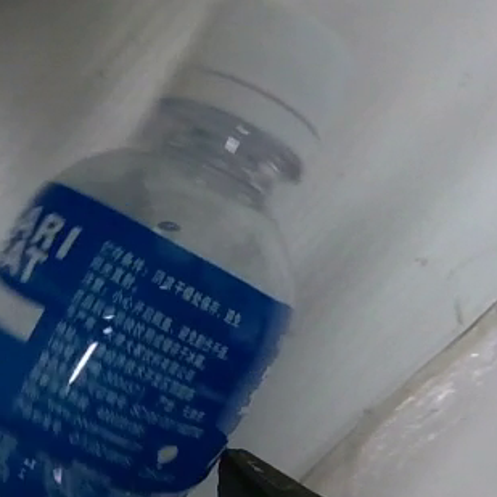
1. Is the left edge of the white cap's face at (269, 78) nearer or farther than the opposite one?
Nearer.
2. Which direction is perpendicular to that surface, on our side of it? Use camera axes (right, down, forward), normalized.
(0.29, 0.11, -0.95)
